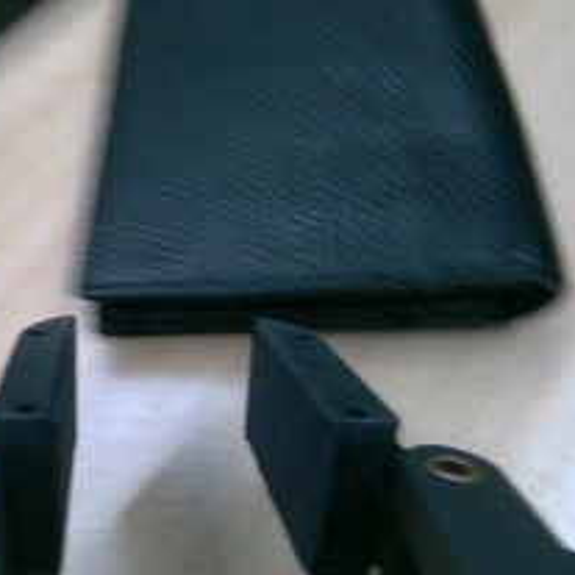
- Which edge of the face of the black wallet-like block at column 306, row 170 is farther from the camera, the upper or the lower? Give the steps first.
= Normal (right, down, forward): [0.03, -0.56, -0.83]
Result: the upper edge
